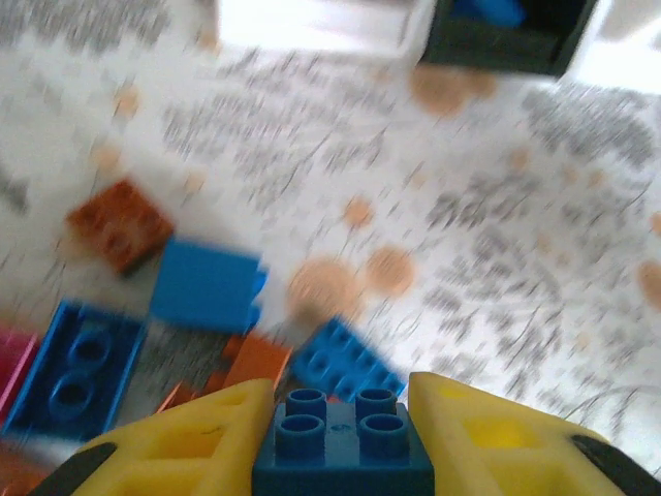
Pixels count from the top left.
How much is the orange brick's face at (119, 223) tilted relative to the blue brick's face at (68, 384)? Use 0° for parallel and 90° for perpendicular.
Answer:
4°
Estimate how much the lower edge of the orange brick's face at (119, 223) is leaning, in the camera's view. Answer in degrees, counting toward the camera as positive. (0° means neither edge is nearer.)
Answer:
17
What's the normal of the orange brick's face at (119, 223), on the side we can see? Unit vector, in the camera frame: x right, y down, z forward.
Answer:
[0.34, -0.24, -0.91]
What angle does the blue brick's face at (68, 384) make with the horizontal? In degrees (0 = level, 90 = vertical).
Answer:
2°
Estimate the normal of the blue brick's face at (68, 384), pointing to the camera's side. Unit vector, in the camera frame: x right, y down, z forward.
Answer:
[0.35, -0.30, -0.89]
